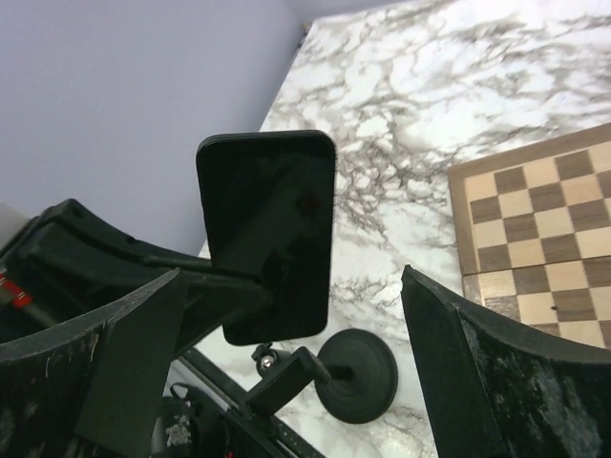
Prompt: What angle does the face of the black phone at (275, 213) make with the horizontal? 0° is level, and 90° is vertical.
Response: 70 degrees.

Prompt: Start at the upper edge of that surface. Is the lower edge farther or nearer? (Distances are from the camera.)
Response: Farther.

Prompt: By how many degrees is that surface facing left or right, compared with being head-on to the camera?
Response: Right by 6 degrees.

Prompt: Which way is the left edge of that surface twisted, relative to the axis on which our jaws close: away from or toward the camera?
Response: Toward.

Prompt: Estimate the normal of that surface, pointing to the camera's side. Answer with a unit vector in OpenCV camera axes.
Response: [0.16, 0.54, -0.83]

